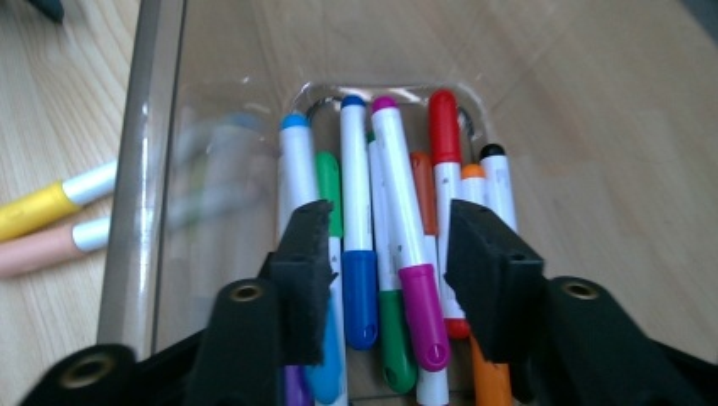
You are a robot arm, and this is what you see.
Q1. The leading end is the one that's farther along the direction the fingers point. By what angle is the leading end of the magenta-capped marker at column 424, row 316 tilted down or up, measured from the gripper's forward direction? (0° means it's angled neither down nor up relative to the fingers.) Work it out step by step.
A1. Ends: upper column 415, row 265; lower column 434, row 370
Axis, lower to upper (right, down, forward): [-0.15, -0.96, 0.26]
Fingers: [-0.01, -0.31, 0.95]
Result: 57° up.

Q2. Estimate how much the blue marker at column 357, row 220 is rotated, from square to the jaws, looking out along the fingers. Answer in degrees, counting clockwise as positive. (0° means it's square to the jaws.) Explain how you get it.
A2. Ends: upper column 351, row 95; lower column 362, row 349
Axis, lower to upper (right, down, forward): [-0.04, -0.97, 0.23]
Fingers: [-0.01, -0.31, 0.95]
Result: -3

